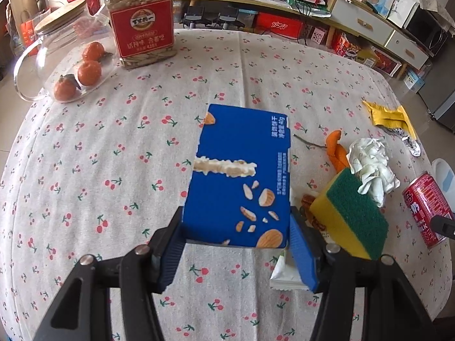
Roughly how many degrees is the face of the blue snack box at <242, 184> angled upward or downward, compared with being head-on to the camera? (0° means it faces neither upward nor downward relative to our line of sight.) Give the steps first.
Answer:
Normal (right, down, forward): [0.05, -0.35, -0.93]
Result: up by 17°
